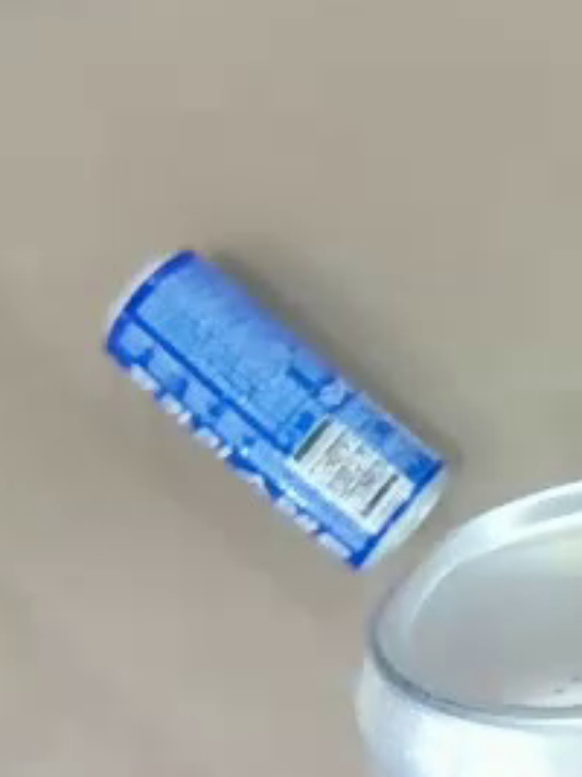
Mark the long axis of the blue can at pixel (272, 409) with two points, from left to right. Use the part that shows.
(135, 286) and (412, 530)
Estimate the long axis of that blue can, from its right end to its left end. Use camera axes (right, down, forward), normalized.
x=-0.74, y=-0.64, z=0.22
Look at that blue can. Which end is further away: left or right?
left
